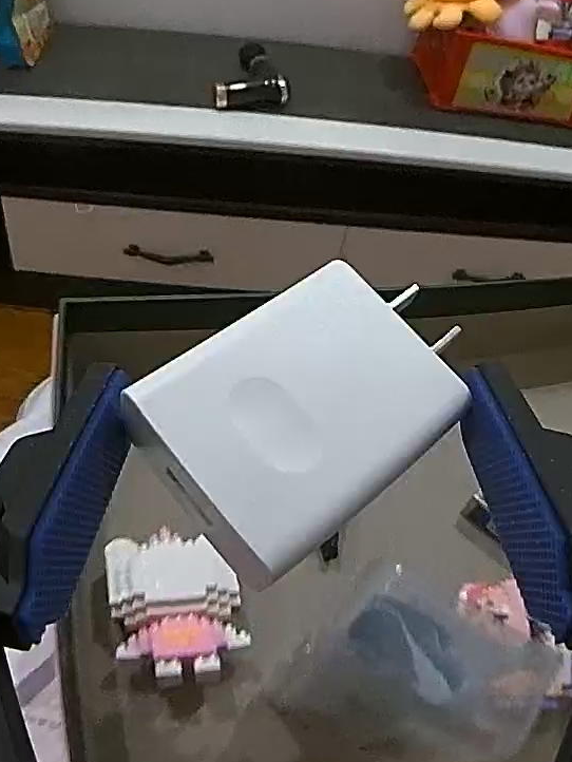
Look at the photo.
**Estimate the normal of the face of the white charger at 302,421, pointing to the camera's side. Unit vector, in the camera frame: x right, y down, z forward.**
x=0.17, y=-0.44, z=-0.88

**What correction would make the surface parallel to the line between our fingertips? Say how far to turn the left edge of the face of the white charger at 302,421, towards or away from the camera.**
Turn it away from the camera by 9 degrees.

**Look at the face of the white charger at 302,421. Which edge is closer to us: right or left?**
Left.

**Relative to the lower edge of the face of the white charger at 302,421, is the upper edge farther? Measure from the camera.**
Yes.

